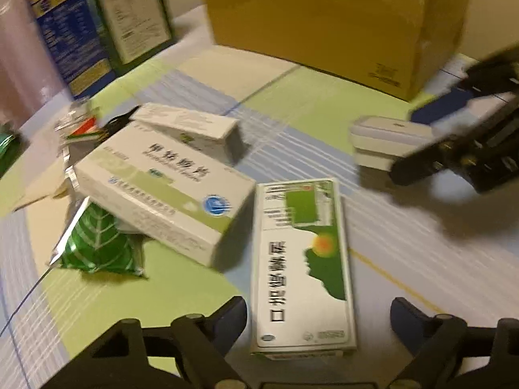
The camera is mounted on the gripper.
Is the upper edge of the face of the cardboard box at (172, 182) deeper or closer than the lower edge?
Deeper
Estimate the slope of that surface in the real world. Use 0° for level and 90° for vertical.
28 degrees
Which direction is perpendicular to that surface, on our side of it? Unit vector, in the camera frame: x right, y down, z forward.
x=0.28, y=-0.69, z=-0.67
